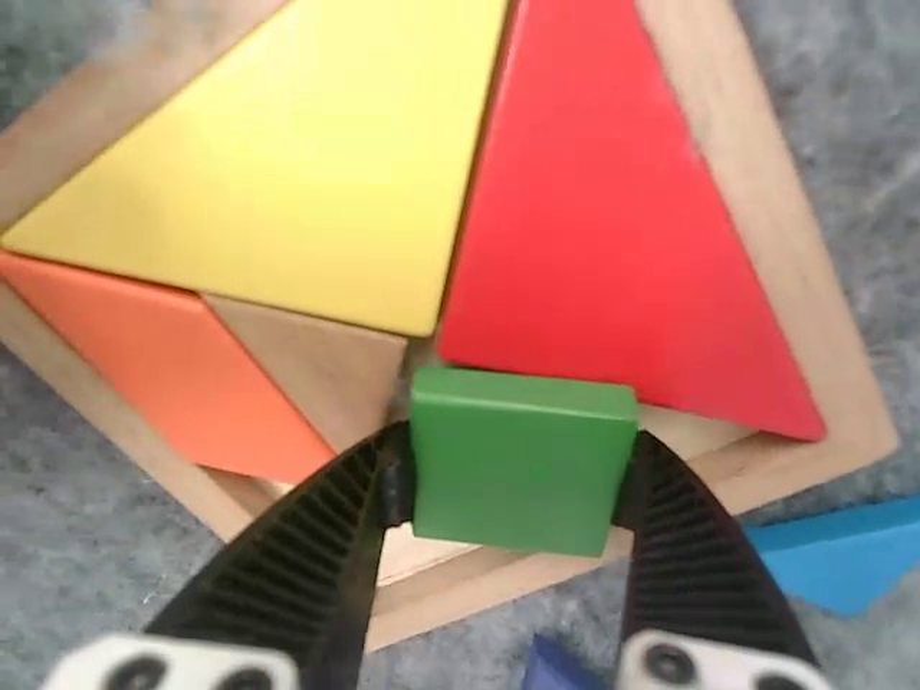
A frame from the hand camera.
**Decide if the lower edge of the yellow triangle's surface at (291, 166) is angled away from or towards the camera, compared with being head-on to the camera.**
away

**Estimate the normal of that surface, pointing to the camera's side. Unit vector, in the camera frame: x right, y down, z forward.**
[-0.07, 0.49, -0.87]

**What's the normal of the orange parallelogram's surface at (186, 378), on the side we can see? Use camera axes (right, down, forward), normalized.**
[-0.06, 0.53, -0.85]

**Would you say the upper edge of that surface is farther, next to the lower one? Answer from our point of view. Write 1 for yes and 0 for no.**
0

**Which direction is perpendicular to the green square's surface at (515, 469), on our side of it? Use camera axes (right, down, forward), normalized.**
[-0.16, 0.56, -0.82]

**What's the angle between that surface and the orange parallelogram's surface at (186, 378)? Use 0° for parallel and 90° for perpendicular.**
7°

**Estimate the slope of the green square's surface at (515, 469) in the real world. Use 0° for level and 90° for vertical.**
7°

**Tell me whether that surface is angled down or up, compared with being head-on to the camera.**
down

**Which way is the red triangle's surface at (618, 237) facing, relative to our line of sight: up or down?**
down

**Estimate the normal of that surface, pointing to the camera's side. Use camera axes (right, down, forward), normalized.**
[-0.05, 0.50, -0.86]

